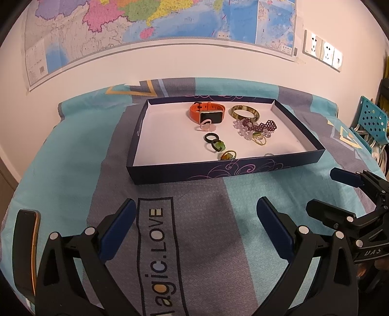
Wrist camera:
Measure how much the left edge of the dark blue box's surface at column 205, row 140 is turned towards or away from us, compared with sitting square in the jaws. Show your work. Normal (right, down, forward): (0.02, -0.69, -0.72)
Line between the fingertips: (1.00, 0.01, 0.00)
Result: Towards us by 1 degree.
